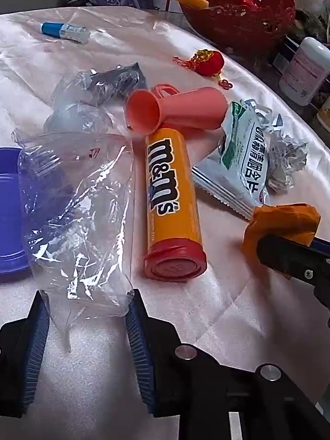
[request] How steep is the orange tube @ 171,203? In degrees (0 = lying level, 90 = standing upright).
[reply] 1°
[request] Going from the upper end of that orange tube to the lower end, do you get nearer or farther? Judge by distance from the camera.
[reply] Nearer
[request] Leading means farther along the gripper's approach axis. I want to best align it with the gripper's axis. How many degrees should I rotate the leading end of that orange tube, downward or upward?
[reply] Turn it 44° down
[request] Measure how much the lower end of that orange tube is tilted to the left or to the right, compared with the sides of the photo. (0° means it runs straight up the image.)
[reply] 4° right
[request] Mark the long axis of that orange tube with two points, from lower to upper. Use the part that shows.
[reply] 174,281 and 164,126
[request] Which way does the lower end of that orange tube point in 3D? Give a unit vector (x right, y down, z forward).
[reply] x=0.03, y=0.84, z=-0.53
